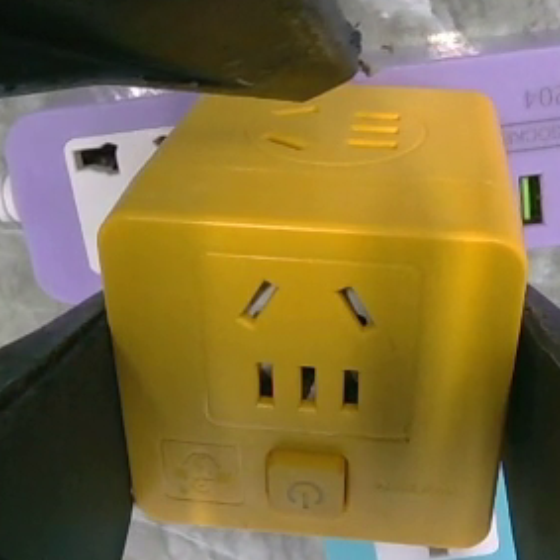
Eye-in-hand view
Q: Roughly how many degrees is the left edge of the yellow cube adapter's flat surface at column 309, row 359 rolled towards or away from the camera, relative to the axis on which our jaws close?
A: 5 deg away from the camera.
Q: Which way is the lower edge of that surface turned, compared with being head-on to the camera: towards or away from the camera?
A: Away from the camera.
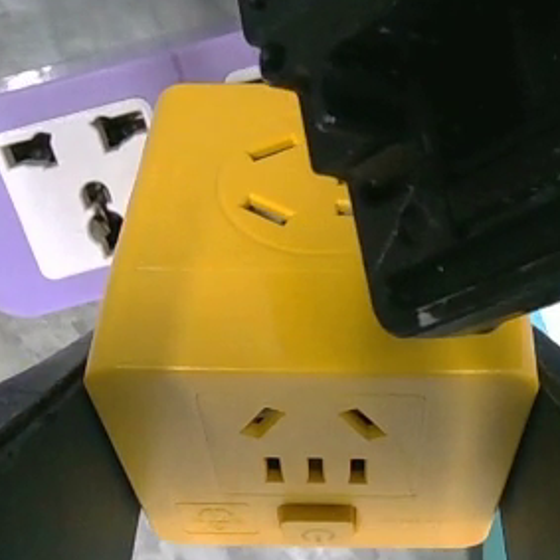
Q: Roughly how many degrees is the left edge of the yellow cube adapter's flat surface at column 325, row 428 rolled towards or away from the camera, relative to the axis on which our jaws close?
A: 1 deg away from the camera.
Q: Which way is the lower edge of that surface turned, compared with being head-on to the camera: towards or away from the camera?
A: Away from the camera.
